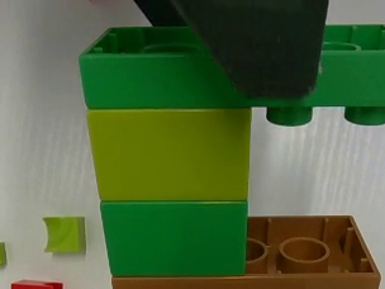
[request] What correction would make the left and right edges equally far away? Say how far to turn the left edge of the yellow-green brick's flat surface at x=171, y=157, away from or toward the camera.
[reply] turn it toward the camera by 6°
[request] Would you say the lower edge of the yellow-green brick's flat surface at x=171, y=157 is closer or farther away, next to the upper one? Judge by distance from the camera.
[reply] farther away
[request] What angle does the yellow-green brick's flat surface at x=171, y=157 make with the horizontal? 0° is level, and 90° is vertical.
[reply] 28°
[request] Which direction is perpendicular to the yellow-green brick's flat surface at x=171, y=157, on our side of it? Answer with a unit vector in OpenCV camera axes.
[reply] (-0.06, 0.32, -0.95)
